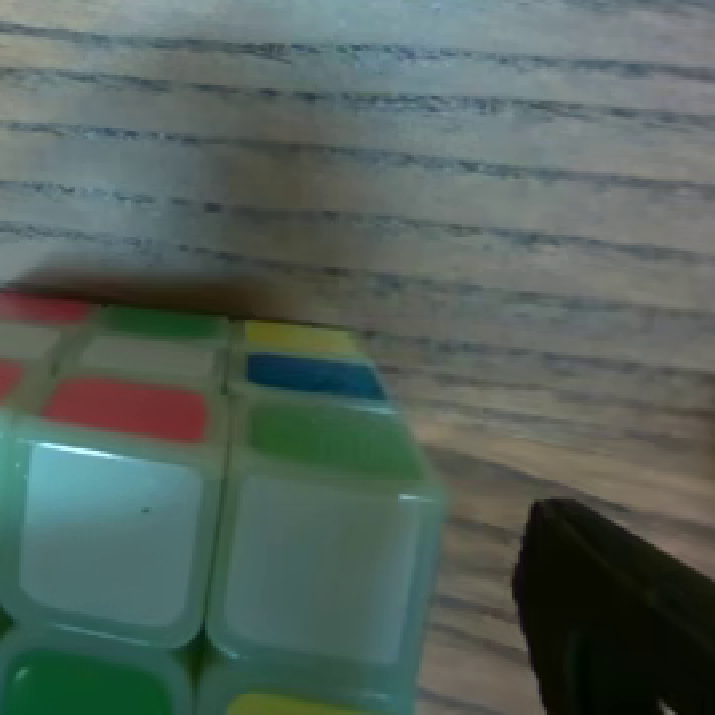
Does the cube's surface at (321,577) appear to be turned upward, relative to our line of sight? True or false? False
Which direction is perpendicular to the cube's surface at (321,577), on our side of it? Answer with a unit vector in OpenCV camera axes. [0.14, 0.26, -0.96]
